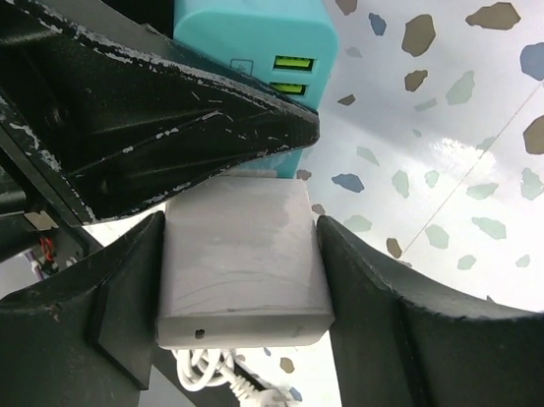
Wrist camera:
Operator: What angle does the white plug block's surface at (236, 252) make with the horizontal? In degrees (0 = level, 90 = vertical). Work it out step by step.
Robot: Normal (right, down, forward): x=0.14, y=-0.63, z=-0.76
Up: x=-0.49, y=0.42, z=-0.76
Result: 76 degrees
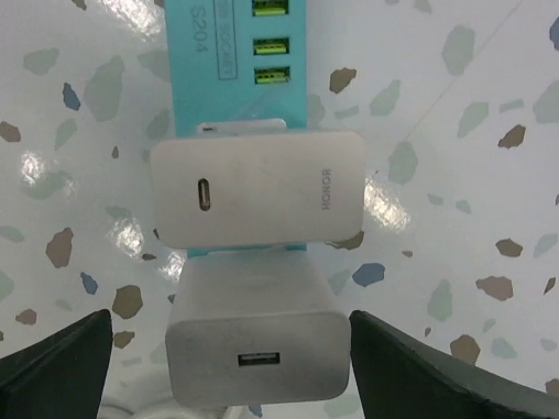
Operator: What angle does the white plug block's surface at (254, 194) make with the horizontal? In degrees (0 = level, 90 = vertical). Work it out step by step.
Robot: Normal (right, down, forward): x=0.10, y=0.20, z=-0.97
Up: x=0.12, y=0.20, z=-0.97
Result: 1 degree
